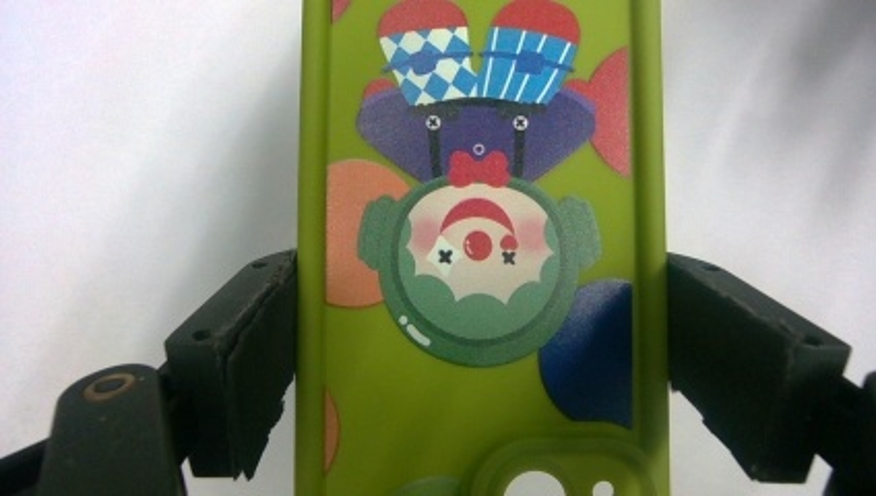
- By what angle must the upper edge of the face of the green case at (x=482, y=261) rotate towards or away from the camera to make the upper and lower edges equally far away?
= 0 degrees
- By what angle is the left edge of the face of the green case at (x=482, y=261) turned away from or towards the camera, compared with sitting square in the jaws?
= away by 1 degree
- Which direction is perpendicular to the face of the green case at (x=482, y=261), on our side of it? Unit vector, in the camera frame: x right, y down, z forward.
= (-0.01, -0.04, -1.00)
